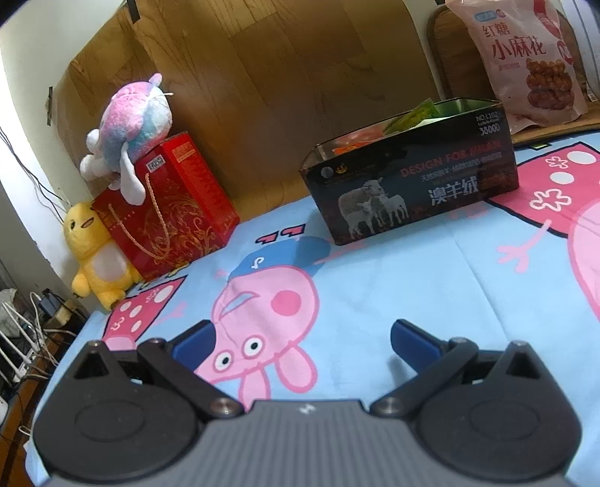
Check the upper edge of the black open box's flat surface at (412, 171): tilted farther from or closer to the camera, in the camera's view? closer to the camera
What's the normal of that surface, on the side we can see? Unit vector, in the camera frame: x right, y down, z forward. x=-0.17, y=0.50, z=-0.85
